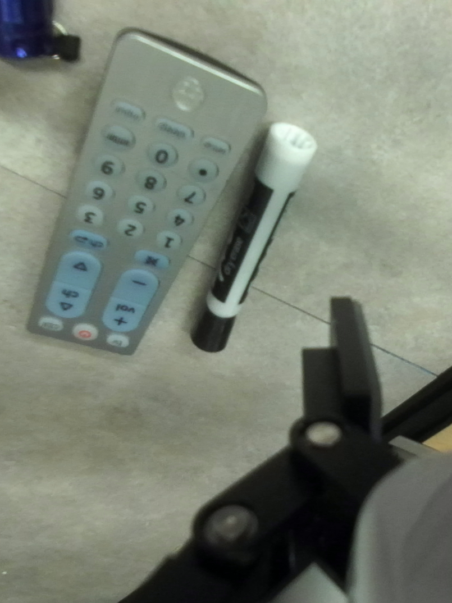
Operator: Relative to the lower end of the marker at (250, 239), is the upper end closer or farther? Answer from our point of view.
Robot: Closer.
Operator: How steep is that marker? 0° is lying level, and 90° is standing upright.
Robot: 2 degrees.
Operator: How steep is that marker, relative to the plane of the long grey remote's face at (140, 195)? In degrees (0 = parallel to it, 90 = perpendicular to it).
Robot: 2 degrees.
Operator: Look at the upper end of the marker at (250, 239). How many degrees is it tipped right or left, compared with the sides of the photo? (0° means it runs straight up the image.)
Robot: 23 degrees right.
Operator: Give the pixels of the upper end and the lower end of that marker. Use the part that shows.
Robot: (298, 126) and (203, 349)
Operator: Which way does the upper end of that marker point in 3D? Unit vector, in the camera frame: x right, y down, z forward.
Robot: (0.28, -0.65, -0.70)
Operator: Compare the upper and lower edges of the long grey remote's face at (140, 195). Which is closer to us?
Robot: Upper.
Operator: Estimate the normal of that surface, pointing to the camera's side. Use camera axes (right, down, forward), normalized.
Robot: (-0.05, 0.75, -0.66)
